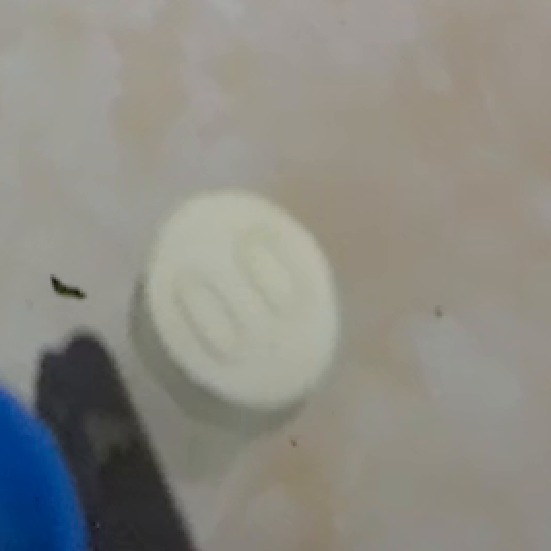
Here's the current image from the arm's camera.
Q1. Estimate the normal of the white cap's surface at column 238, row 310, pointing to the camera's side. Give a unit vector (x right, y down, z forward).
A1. x=0.28, y=-0.32, z=-0.91

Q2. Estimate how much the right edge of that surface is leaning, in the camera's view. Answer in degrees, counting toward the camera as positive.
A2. -16

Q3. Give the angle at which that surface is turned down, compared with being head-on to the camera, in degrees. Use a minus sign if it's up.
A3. -18

